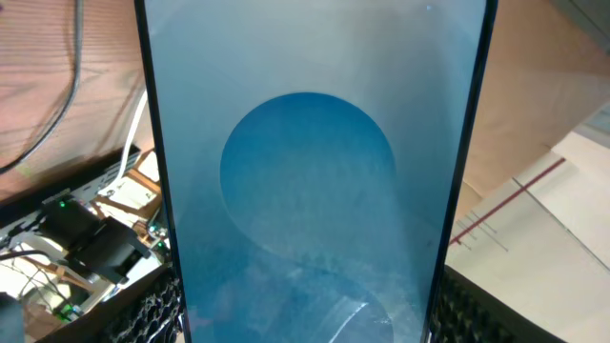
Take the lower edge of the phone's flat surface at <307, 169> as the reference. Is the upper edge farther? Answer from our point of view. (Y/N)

N

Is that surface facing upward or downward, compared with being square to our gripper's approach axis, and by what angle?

7° upward.

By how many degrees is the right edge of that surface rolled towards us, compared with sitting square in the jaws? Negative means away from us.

0

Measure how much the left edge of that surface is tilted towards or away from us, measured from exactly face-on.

0°.

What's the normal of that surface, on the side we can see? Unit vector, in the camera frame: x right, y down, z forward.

(-0.01, 0.33, -0.94)

